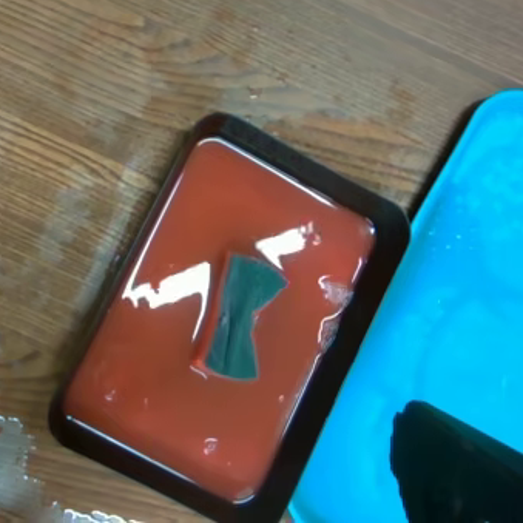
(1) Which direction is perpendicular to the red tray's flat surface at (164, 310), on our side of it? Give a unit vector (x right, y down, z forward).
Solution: (0.28, -0.04, -0.96)
